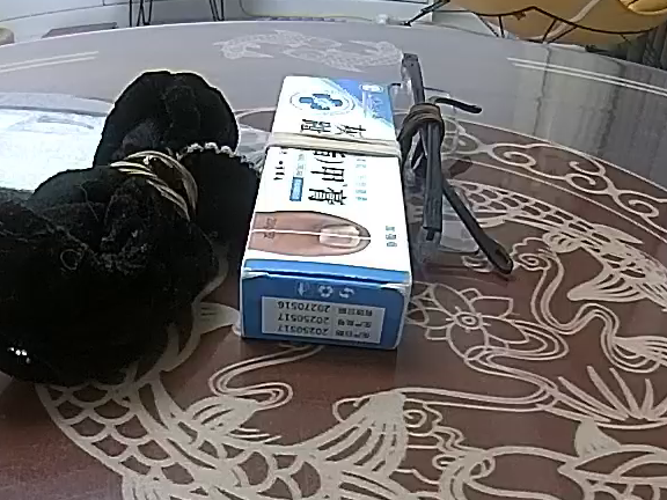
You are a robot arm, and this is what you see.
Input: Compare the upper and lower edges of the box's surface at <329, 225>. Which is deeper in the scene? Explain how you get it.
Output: Normal (right, down, forward): x=0.07, y=-0.83, z=-0.55
Result: upper
